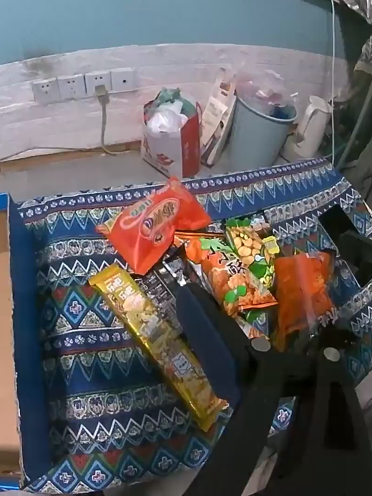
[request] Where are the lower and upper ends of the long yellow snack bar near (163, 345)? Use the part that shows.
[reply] (221, 420) and (103, 268)
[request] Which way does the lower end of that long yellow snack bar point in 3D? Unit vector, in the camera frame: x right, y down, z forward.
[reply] x=0.68, y=0.69, z=-0.26
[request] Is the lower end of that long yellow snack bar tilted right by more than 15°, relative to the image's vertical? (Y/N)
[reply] Y
